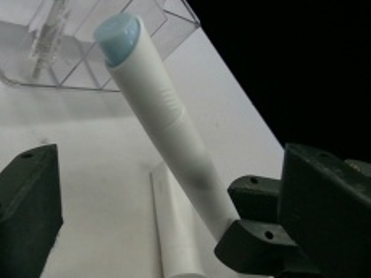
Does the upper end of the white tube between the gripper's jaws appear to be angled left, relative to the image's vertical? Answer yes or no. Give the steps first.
Ends: upper [106, 19]; lower [230, 233]
Result: yes
